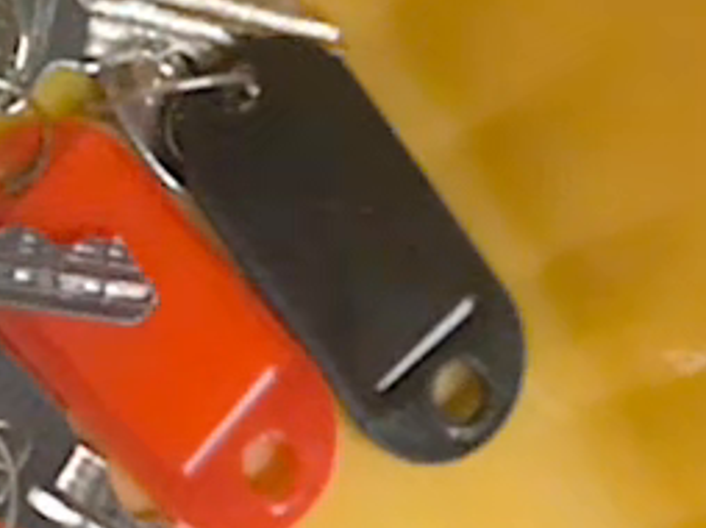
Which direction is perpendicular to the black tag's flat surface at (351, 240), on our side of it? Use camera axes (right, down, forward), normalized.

(0.36, -0.02, -0.93)

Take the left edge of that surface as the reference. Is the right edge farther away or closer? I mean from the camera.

farther away

